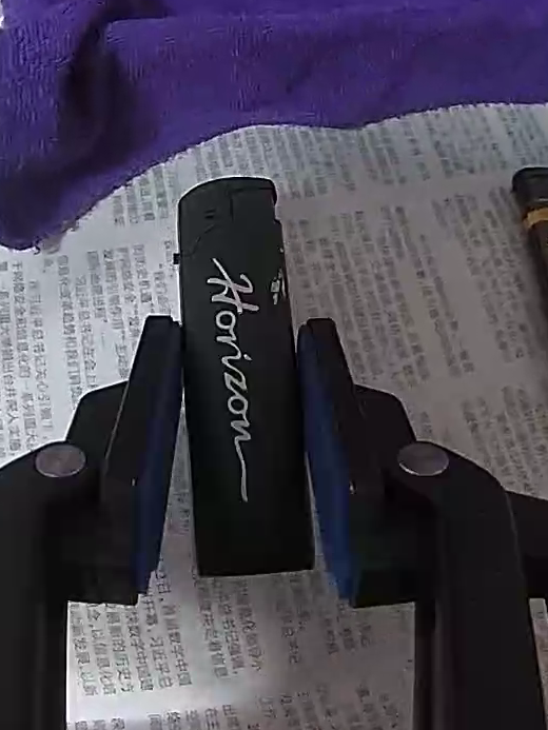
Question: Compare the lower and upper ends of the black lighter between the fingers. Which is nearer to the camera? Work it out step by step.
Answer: Ends: lower 261,575; upper 222,177
Axis, upper to lower (right, down, forward): (0.11, 0.96, -0.25)
Result: lower

